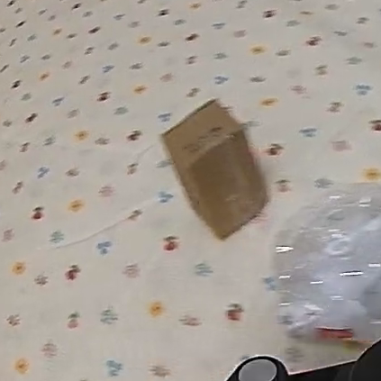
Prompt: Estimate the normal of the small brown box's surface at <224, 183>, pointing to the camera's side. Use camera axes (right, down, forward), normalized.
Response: (0.45, 0.49, -0.75)

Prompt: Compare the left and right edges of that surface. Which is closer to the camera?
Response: Left

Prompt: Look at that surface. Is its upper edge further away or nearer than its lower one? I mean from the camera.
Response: Nearer

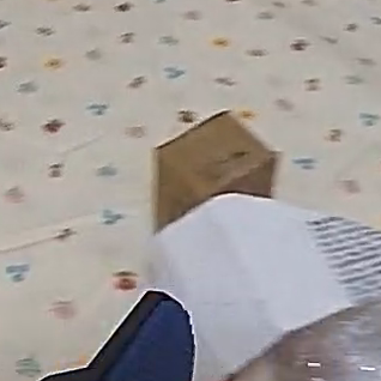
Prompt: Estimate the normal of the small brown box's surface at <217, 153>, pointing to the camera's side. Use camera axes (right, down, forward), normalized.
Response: (0.03, -0.64, -0.77)

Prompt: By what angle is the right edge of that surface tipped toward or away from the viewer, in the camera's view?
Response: Away by 5°

